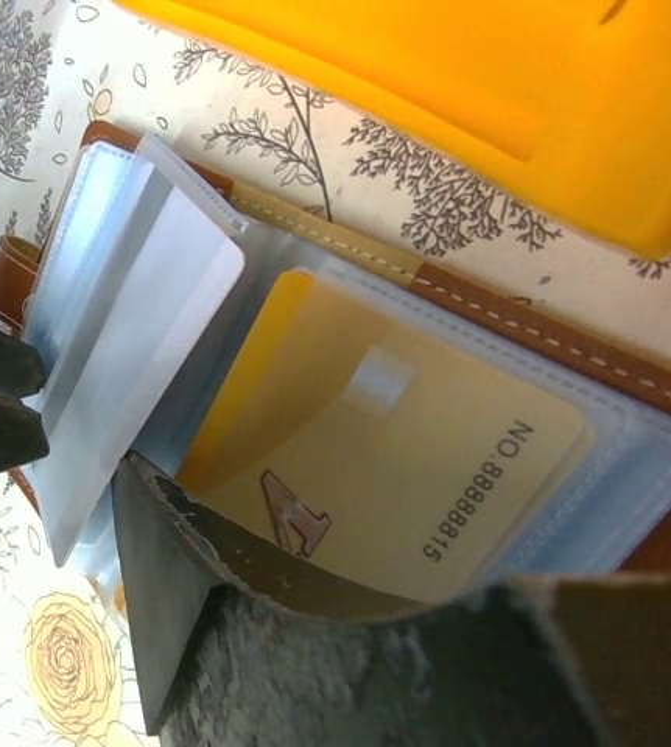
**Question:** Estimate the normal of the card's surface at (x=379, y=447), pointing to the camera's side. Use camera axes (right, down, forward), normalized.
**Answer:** x=-0.34, y=-0.05, z=-0.94

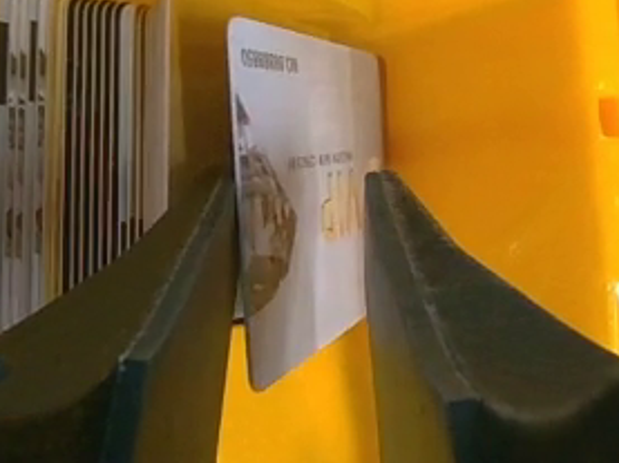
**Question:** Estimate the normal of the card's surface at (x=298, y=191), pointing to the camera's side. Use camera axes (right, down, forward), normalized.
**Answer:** x=0.92, y=-0.08, z=-0.38

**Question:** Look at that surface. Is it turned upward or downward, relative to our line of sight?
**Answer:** Upward.

